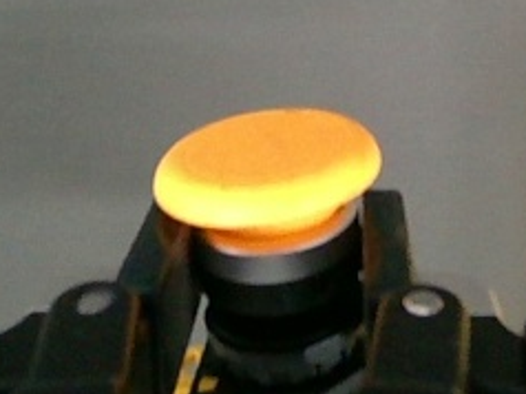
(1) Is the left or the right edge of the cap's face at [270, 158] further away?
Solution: Left.
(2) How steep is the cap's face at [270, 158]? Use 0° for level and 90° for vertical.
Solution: 89°.
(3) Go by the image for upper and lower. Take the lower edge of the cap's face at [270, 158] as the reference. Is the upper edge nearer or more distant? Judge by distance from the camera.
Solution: More distant.
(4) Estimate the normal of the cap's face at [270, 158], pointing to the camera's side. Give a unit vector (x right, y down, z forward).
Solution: x=-0.12, y=-0.85, z=-0.52
